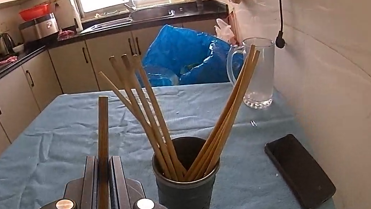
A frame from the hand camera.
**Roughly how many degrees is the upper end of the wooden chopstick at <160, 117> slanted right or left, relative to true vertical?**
15 degrees left

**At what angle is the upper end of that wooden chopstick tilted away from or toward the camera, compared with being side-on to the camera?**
6 degrees toward

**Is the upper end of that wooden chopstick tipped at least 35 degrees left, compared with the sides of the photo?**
Nope

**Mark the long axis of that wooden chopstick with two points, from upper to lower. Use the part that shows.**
<135, 55> and <181, 180>

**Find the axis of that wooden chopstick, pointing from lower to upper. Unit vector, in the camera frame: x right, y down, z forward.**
[-0.36, -0.93, -0.09]

